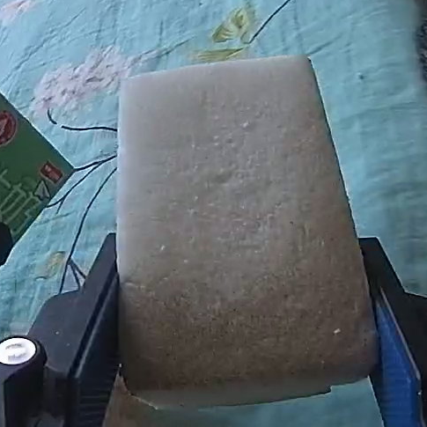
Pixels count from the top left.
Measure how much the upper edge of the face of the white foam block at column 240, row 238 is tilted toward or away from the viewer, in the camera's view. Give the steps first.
Normal (right, down, forward): (-0.09, -0.43, -0.90)
Result: away from the viewer by 23°
